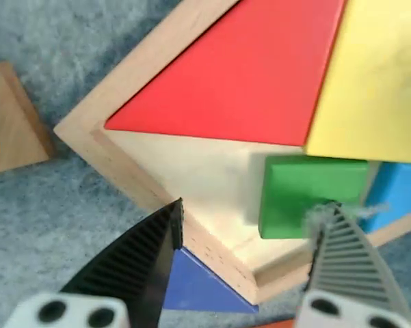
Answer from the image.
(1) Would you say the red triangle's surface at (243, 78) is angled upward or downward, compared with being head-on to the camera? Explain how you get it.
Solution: Normal (right, down, forward): x=-0.01, y=0.48, z=-0.88
Result: Downward.
